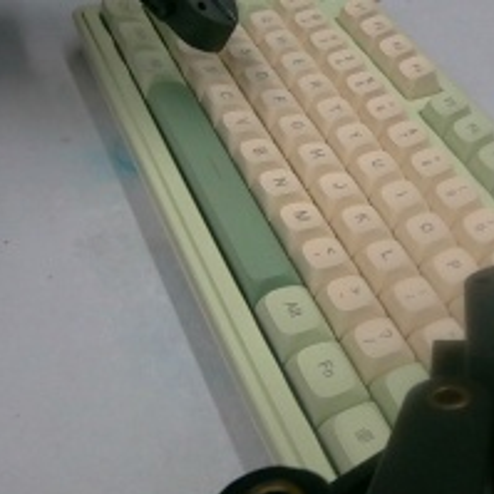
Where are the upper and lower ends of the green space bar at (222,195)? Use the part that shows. (162,81) and (275,295)
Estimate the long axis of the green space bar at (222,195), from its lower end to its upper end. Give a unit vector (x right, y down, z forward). x=-0.33, y=-0.68, z=0.66
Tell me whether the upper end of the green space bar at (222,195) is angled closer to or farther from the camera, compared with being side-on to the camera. Farther.
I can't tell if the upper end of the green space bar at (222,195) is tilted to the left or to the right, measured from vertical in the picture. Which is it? Left.
